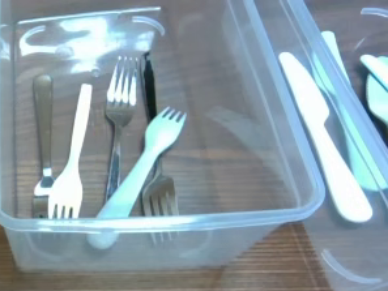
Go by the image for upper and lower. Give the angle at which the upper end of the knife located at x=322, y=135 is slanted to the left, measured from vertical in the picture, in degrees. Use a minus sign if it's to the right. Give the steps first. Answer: Ends: upper x=288, y=50; lower x=356, y=223
Result: 21
